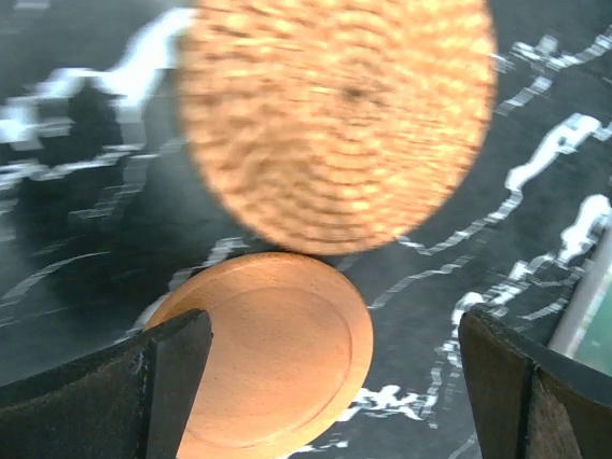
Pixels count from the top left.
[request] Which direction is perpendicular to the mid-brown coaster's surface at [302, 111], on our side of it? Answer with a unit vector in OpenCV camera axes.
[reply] x=0.32, y=0.34, z=-0.88
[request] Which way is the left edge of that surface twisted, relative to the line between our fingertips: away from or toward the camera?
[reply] Toward the camera.
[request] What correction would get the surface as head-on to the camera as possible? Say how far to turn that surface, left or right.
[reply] Turn it left by 19°.
